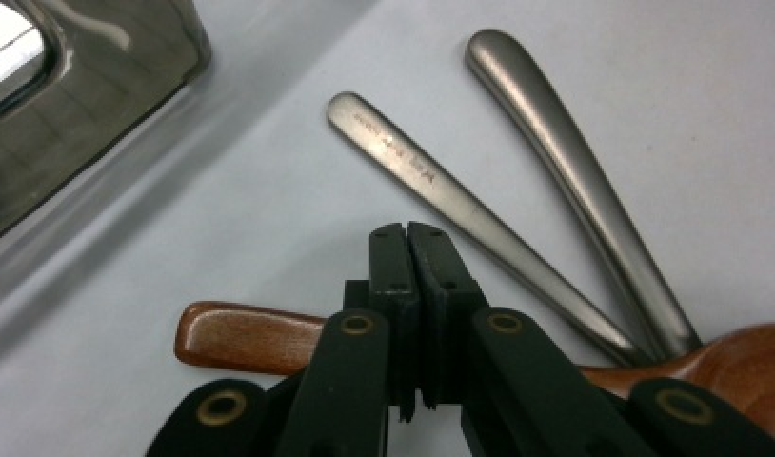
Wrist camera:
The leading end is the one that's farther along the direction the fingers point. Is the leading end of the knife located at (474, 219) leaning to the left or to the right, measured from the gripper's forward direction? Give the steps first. Ends: left (331, 99); right (639, 358)
Axis, right to left (right, down, forward): [-0.74, -0.66, 0.12]
Fingers: [-0.04, -0.30, 0.95]
Result: left
